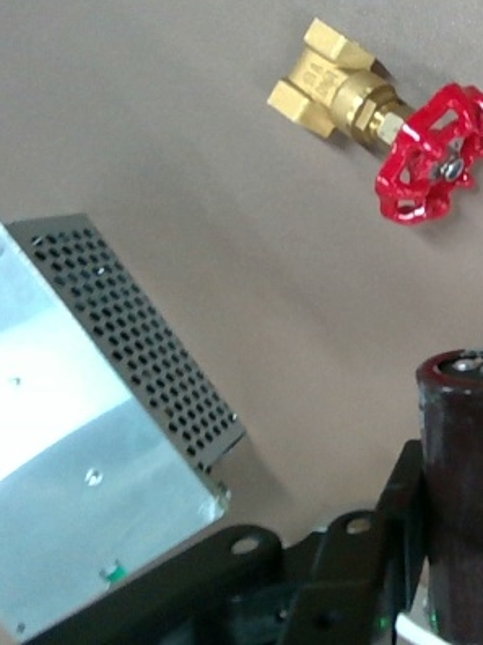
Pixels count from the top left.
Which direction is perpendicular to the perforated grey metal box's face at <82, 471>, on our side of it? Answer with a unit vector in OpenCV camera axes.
(-0.42, 0.25, -0.87)

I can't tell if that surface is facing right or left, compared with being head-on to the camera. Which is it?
left

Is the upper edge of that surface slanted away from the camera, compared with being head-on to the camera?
no

